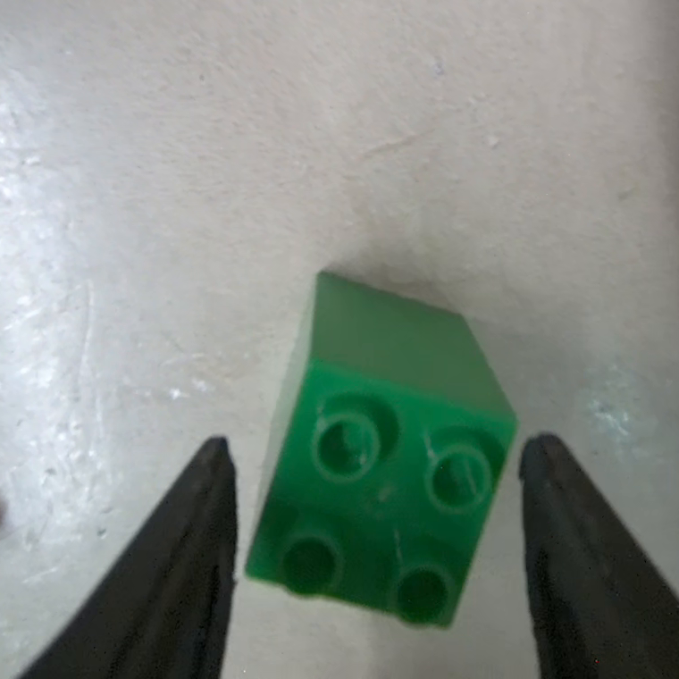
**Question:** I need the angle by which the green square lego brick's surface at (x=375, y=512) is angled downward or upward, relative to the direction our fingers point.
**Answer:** 27° up

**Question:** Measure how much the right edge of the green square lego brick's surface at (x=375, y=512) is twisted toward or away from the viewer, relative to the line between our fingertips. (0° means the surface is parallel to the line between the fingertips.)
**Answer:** 6° away

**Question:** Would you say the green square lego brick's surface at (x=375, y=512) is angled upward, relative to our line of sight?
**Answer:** no

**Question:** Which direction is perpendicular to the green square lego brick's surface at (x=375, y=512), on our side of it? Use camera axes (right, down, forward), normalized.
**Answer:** x=0.04, y=0.29, z=-0.96

